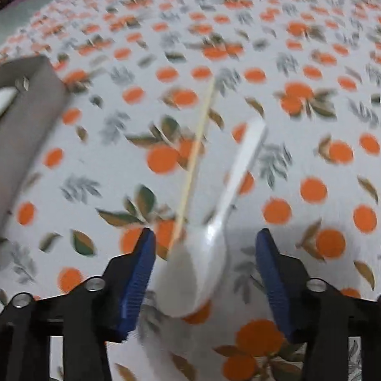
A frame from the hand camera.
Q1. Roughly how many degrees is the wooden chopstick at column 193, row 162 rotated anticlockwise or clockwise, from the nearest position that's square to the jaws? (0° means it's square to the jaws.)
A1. clockwise by 14°

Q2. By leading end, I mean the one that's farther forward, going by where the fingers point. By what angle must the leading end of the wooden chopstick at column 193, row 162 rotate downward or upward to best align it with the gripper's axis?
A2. turn it down by 47°

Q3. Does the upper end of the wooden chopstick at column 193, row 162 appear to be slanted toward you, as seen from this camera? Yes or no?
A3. no

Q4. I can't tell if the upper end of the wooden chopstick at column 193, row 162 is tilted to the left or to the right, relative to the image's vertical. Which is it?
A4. right

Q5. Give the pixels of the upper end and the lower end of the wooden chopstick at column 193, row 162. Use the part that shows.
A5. column 214, row 76 and column 173, row 249

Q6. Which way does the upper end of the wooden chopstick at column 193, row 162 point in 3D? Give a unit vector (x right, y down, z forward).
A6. x=0.20, y=-0.90, z=0.40

